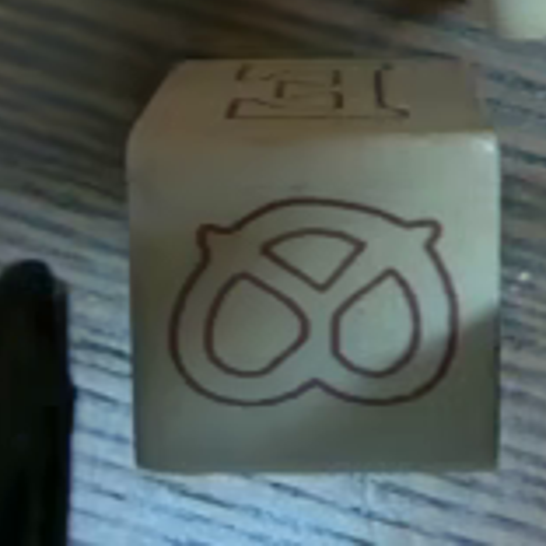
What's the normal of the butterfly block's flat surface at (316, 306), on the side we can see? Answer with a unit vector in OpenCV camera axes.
(-0.09, 0.27, -0.96)
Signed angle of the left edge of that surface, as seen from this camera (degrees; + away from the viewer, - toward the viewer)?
3
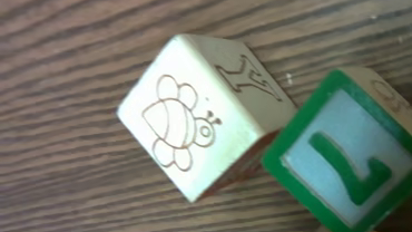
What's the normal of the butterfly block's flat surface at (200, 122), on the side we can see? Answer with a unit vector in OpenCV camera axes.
(-0.58, 0.11, -0.81)
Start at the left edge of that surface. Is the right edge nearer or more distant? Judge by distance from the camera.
nearer
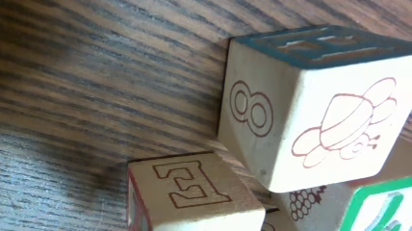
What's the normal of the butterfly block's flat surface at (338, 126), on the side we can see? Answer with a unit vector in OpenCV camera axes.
(0.40, 0.41, -0.82)
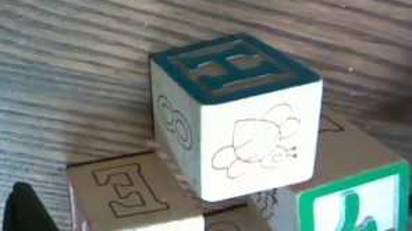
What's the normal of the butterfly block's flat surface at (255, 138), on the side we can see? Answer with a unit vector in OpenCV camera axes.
(0.46, 0.51, -0.73)
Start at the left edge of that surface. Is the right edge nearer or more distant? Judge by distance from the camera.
more distant
